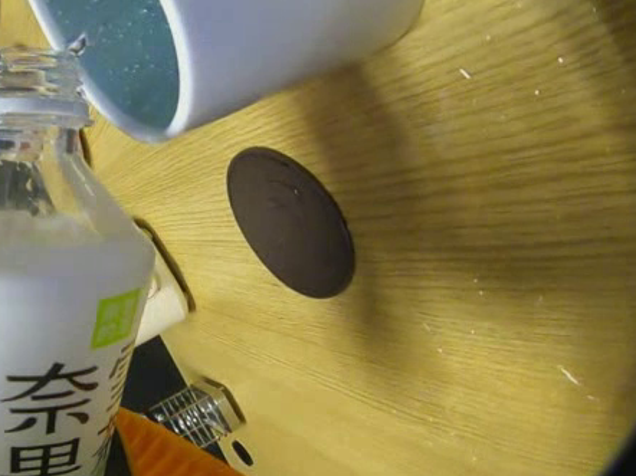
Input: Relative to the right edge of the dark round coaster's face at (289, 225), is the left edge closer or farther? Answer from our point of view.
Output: Farther.
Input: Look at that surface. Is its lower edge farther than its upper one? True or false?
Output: True.
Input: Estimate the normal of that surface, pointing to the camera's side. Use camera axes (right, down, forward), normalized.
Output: (-0.69, 0.44, -0.57)
